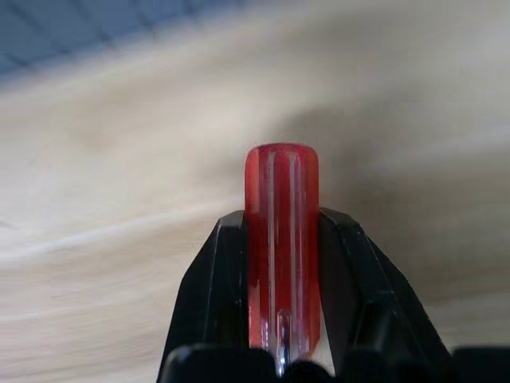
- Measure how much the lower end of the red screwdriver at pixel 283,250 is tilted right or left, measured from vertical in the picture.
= right by 1 degree
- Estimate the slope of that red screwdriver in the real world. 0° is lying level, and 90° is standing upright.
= 9 degrees
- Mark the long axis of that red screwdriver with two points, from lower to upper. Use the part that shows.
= 284,370 and 281,143
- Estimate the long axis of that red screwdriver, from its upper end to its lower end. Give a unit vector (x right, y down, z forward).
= x=0.01, y=1.00, z=-0.08
